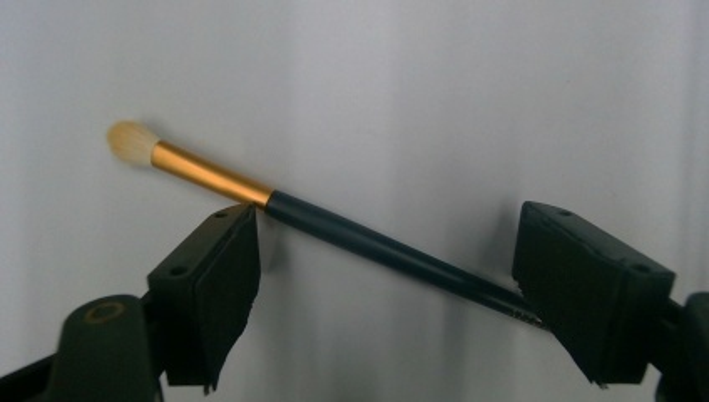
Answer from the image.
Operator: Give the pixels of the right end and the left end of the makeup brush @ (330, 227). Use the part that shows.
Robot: (545, 319) and (108, 131)
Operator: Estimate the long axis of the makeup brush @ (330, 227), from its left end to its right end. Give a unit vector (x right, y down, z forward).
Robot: (0.92, 0.39, 0.01)
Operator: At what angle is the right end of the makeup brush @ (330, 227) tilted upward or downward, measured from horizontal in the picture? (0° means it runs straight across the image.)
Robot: 23 deg downward
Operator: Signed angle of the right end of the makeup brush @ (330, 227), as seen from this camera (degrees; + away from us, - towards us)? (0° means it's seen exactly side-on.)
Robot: -2
